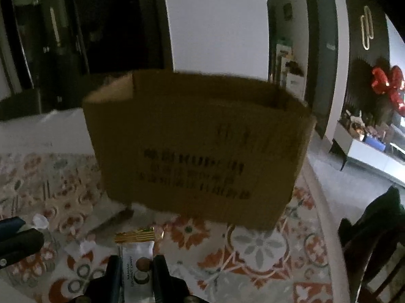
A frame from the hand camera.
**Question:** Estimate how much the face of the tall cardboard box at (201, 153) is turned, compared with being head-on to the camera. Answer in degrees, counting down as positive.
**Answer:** 32

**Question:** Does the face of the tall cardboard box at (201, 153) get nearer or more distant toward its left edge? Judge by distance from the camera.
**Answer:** More distant.

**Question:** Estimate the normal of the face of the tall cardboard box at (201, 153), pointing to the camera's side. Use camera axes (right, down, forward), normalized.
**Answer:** x=-0.15, y=0.52, z=-0.84

